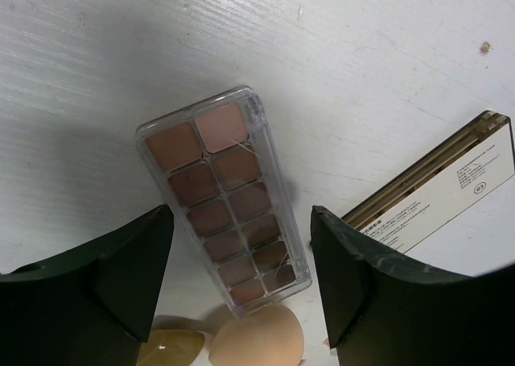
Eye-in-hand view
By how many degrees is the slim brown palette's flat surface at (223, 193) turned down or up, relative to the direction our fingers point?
19° up

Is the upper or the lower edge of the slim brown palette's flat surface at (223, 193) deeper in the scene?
the lower edge

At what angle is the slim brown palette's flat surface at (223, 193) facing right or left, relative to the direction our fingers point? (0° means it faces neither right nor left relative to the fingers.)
16° right

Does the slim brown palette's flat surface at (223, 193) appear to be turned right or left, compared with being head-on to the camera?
right

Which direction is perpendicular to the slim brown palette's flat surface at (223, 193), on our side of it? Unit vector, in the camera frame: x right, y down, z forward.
(0.27, 0.52, -0.81)

